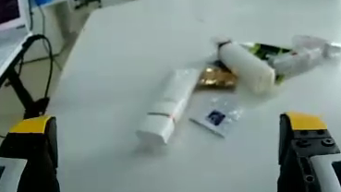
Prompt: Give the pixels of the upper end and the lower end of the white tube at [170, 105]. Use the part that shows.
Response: [190, 65] and [148, 144]

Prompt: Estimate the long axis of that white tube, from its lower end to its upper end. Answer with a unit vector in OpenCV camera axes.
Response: [0.32, -0.58, 0.75]

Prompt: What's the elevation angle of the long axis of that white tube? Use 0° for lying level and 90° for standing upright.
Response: 5°

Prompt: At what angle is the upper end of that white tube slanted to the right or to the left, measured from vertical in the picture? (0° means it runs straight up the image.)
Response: 28° to the right

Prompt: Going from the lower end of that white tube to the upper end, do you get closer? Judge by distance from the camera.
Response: no

